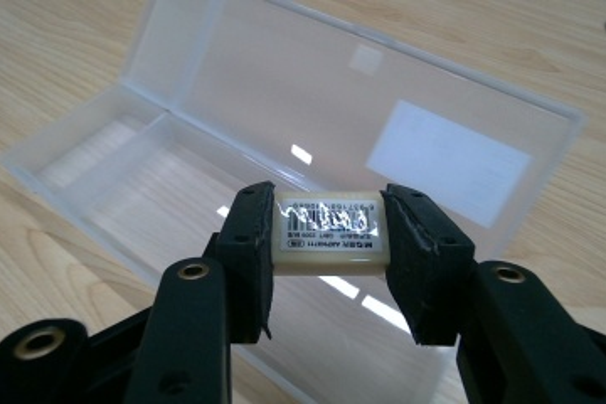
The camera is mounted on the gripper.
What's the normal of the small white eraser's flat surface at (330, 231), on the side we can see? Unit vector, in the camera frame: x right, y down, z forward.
(0.02, -0.52, -0.85)
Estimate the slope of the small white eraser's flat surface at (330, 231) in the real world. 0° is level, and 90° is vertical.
4°
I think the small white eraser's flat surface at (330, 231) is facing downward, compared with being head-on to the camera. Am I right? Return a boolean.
false
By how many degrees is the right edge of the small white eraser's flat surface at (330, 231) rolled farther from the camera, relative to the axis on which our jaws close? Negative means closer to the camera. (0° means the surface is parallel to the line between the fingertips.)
0
